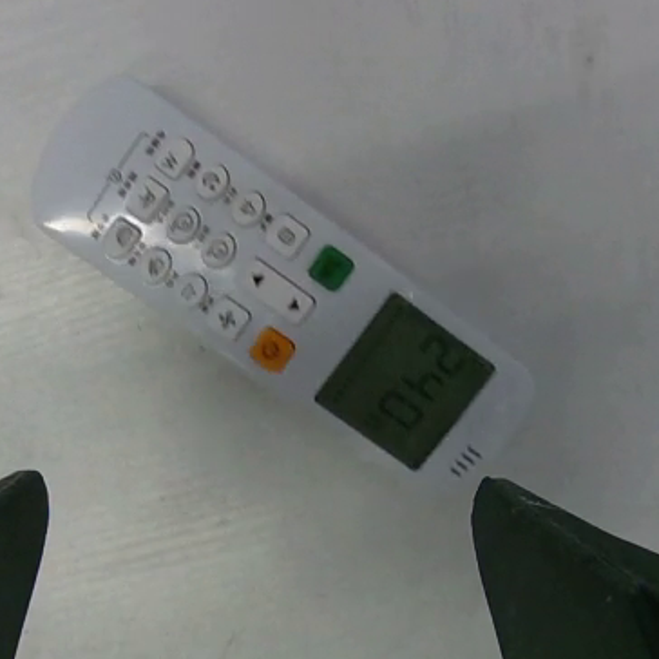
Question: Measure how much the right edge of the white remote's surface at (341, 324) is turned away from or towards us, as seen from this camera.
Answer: Away by 6°

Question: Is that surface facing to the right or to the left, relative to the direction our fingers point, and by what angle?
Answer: 0°

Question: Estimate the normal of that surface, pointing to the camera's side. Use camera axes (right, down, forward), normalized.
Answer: [0.09, 0.12, -0.99]

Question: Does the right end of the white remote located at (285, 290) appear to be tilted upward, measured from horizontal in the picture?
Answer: No

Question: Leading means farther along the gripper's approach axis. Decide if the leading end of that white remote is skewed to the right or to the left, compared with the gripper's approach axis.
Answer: Left

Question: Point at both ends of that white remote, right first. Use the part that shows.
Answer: (499, 448) and (60, 124)

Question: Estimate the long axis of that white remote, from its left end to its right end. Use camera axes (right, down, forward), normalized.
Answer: [0.80, 0.59, 0.14]

